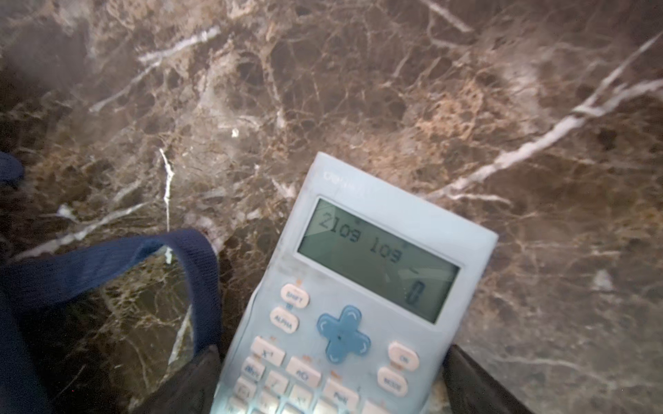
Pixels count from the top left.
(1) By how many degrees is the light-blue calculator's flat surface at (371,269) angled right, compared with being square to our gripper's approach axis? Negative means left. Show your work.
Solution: Normal (right, down, forward): x=-0.10, y=-0.05, z=-0.99
Fingers: x=-0.02, y=-0.45, z=0.89
Result: -8
